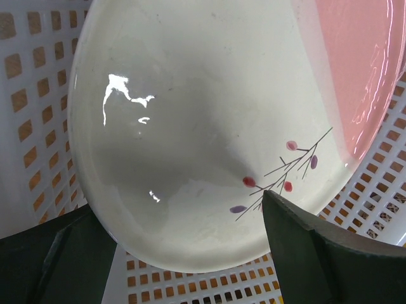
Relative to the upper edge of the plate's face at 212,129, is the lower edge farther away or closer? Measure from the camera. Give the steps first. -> Normal (right, down, forward): (0.44, 0.37, -0.82)
Result: farther away
